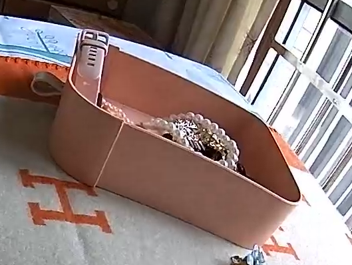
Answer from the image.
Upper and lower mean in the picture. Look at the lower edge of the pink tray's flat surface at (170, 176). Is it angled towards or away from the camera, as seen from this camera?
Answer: Away
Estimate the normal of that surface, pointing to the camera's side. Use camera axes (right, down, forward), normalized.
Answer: x=0.09, y=0.49, z=-0.87
